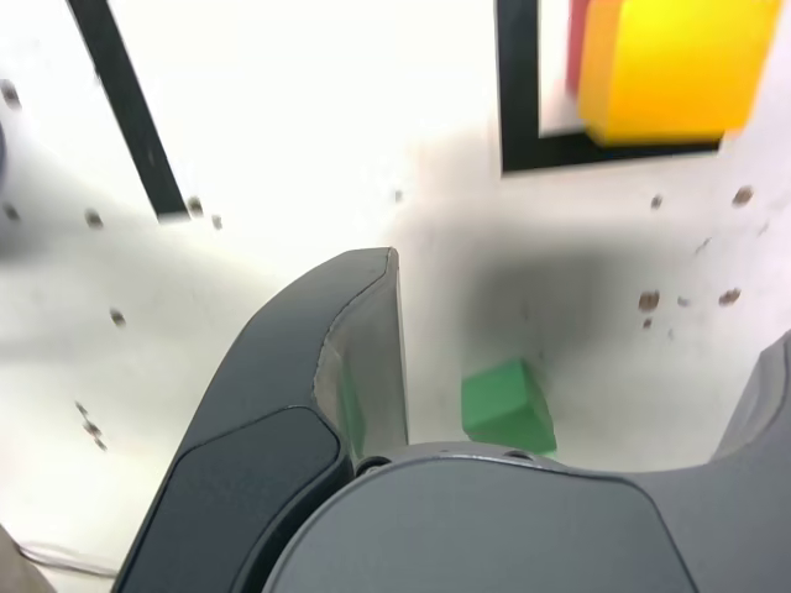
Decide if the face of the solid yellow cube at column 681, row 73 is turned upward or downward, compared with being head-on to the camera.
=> Downward
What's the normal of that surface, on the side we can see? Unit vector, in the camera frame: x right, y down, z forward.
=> (-0.08, 0.55, -0.83)
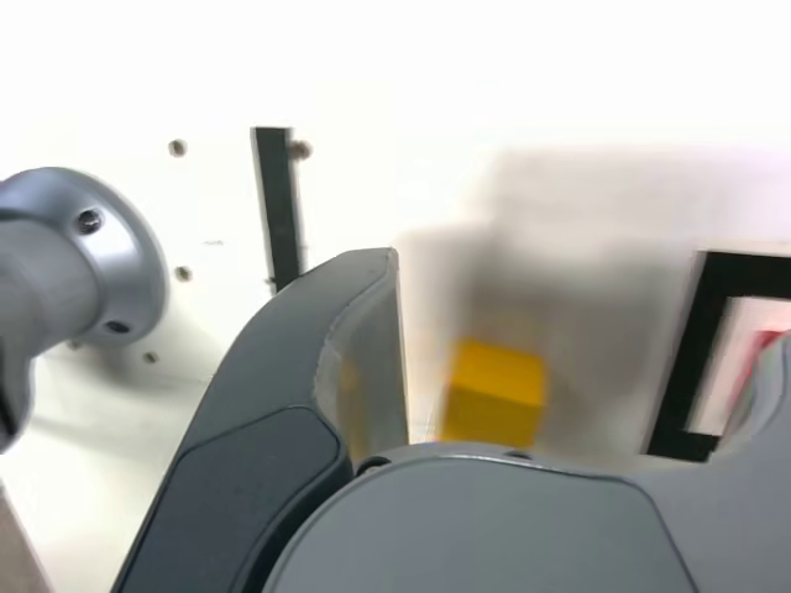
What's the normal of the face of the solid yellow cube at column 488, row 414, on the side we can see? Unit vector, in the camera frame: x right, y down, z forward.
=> (-0.24, 0.35, -0.91)
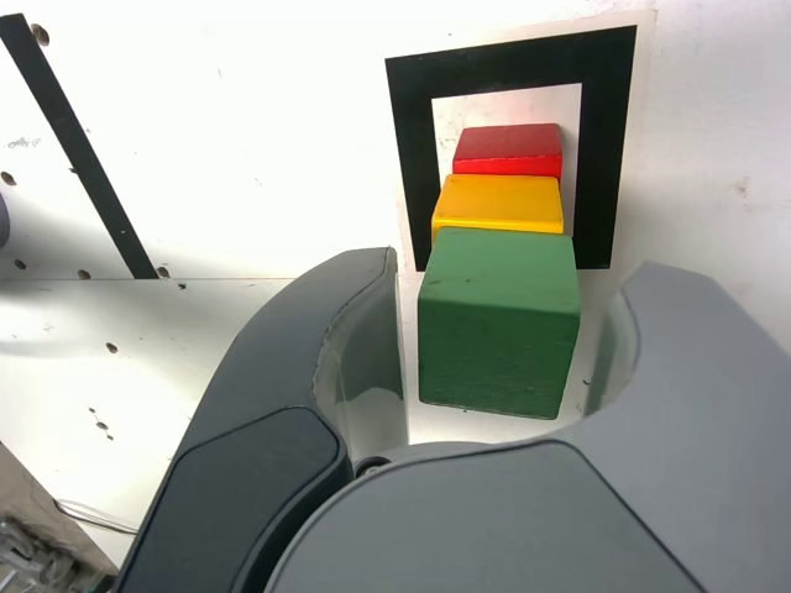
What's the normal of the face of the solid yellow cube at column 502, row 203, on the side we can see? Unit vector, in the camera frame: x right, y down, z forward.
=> (-0.09, -0.83, -0.54)
